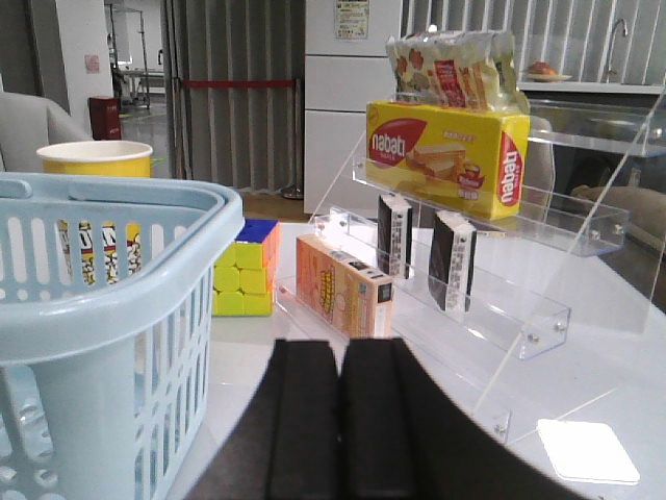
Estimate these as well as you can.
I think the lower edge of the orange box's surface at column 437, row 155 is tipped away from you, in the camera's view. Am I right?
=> yes
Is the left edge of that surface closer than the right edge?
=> no
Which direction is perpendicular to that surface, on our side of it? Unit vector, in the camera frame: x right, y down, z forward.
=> [-0.84, 0.21, -0.50]
